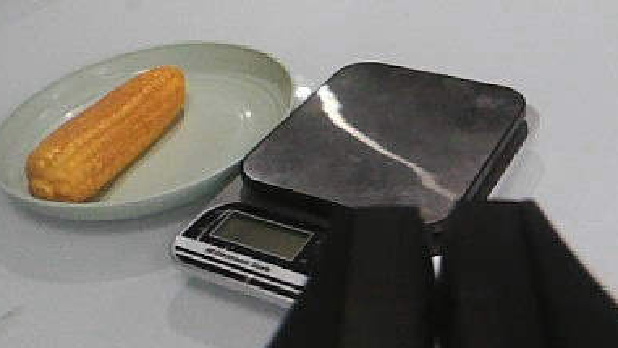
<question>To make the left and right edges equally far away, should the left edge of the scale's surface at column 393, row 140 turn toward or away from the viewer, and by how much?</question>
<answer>turn it 8 deg toward the viewer</answer>
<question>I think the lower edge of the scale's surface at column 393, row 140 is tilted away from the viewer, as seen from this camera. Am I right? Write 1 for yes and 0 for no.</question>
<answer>0</answer>
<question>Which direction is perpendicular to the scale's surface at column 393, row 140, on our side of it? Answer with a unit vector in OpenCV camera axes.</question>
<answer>[-0.14, -0.79, -0.60]</answer>
